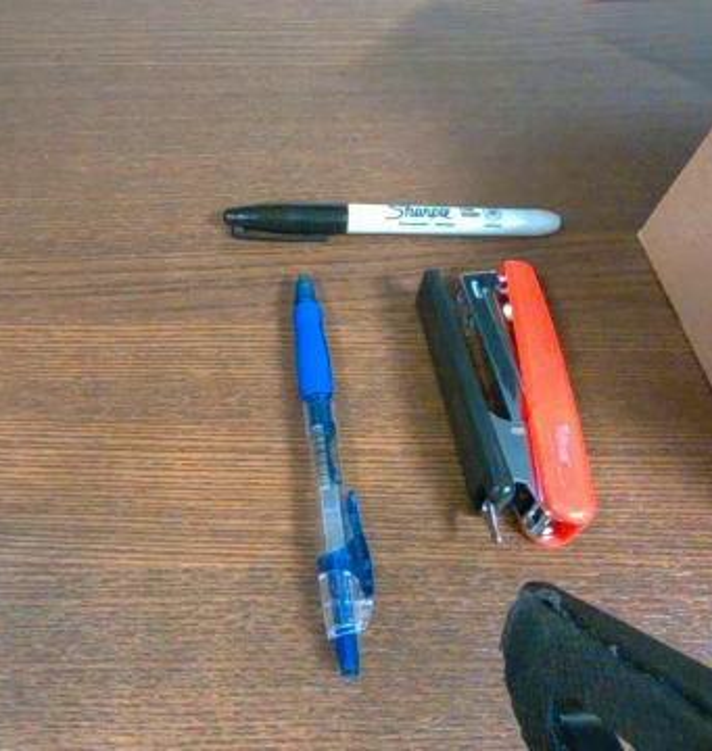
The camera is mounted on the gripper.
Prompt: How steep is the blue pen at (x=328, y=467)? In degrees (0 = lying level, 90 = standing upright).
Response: 1°.

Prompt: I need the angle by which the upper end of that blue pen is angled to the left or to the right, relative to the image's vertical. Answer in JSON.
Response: {"direction": "left", "degrees": 8}

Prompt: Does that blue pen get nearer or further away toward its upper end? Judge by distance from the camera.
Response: Further away.

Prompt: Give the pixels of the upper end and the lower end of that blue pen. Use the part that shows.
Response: (x=300, y=276) and (x=358, y=674)

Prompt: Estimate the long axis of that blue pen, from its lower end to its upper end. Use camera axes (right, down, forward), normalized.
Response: (-0.15, -0.84, 0.52)

